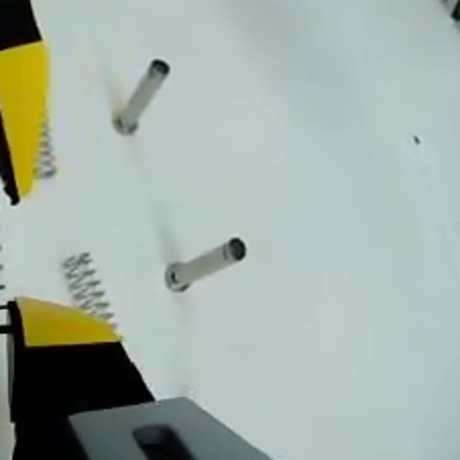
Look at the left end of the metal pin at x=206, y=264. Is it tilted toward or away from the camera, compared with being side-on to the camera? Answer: away
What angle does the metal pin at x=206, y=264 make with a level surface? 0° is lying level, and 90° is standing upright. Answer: 89 deg
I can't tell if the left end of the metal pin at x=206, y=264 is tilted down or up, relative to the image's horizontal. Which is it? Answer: down
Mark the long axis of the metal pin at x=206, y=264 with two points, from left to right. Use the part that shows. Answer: x=166, y=283 and x=245, y=244
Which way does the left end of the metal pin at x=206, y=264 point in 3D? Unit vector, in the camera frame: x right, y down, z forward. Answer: (-0.57, 0.31, 0.76)
